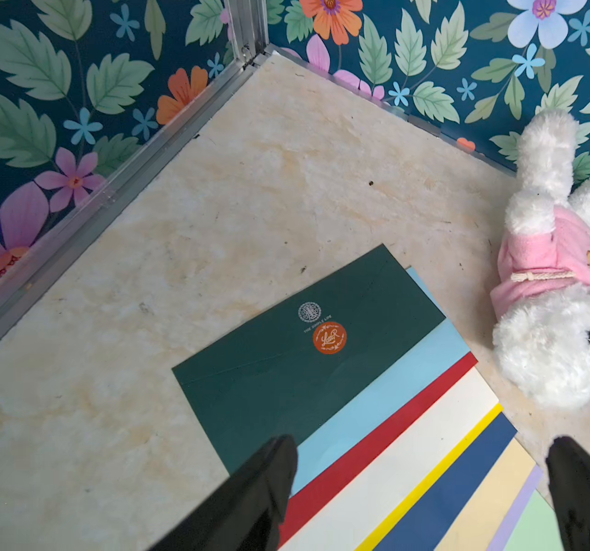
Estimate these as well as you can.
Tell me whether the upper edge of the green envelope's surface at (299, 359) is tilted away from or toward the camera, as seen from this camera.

Away from the camera

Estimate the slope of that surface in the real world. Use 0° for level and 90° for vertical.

1 degree

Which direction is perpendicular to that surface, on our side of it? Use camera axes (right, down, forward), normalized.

[-0.04, -0.44, -0.90]

